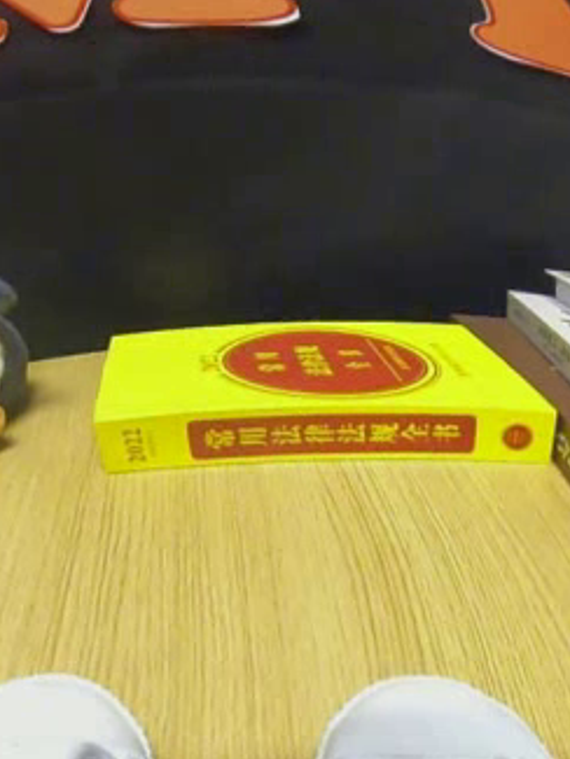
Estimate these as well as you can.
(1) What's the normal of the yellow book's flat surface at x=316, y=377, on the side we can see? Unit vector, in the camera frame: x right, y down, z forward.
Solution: (-0.05, -0.92, -0.40)
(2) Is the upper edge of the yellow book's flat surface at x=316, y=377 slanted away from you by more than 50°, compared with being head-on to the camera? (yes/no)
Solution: yes
